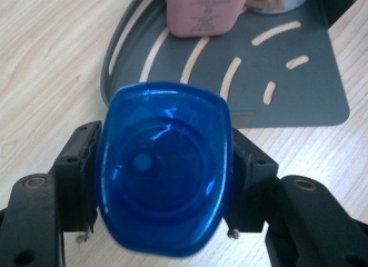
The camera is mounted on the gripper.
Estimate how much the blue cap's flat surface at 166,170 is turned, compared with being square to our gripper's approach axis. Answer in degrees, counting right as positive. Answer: -6
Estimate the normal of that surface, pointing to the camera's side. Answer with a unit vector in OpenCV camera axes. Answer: x=0.12, y=-0.21, z=-0.97
